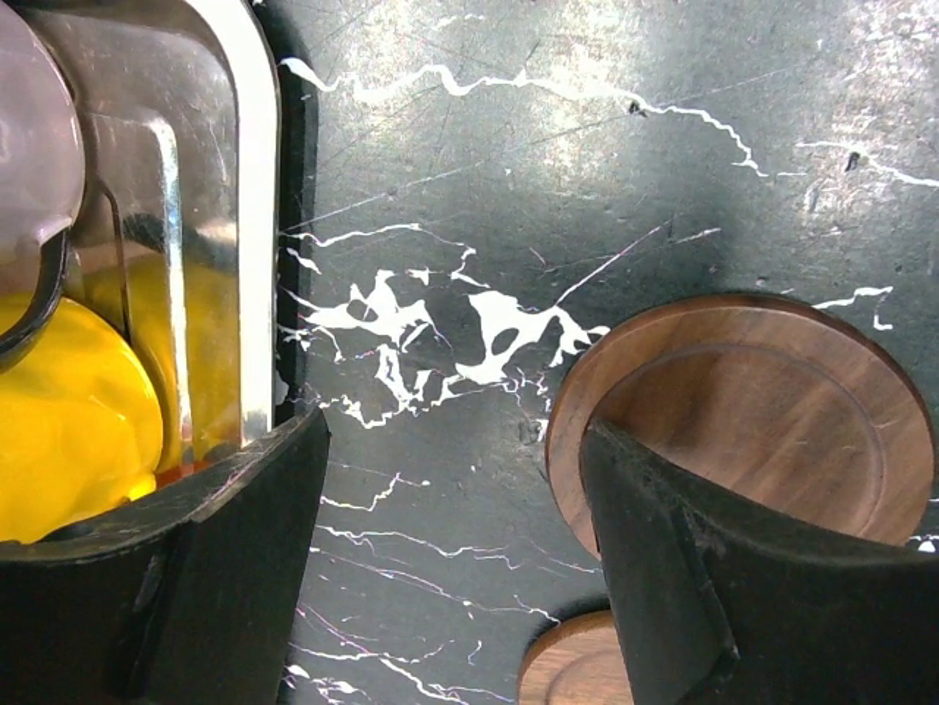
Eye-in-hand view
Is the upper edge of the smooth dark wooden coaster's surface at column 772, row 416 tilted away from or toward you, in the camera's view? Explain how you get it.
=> Normal (right, down, forward): x=-0.27, y=0.37, z=-0.89
Result: Toward me
